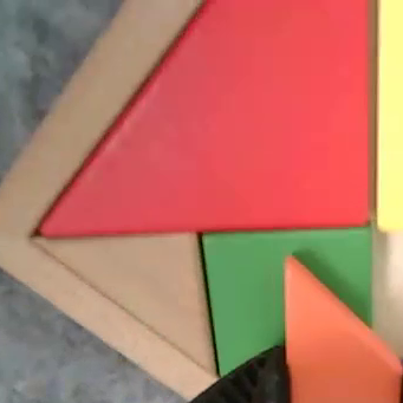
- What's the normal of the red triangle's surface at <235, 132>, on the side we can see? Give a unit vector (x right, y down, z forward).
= (-0.20, 0.25, -0.95)
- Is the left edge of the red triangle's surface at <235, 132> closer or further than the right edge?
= further
